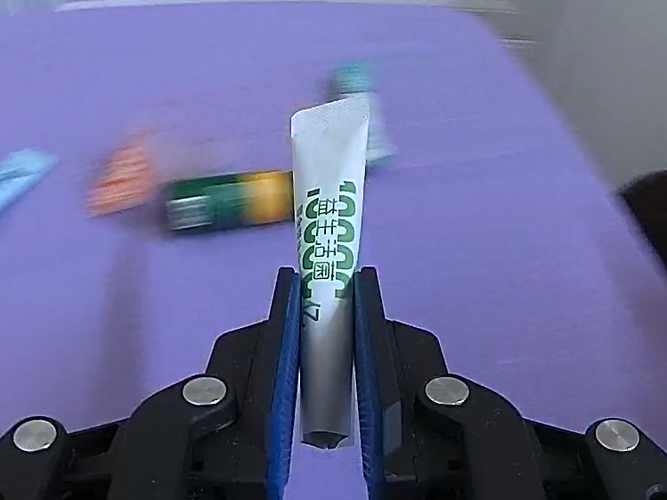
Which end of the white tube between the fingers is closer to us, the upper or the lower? lower
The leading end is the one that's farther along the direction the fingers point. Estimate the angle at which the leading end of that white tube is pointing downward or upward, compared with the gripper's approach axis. up by 37°
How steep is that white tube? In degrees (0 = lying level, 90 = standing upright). 11°
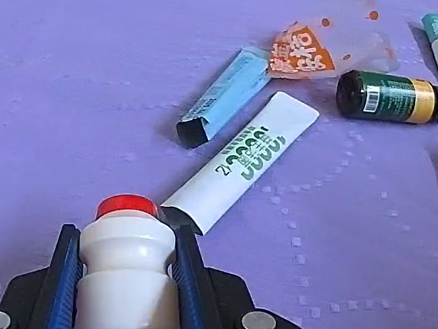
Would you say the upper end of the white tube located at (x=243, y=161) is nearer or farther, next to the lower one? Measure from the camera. farther
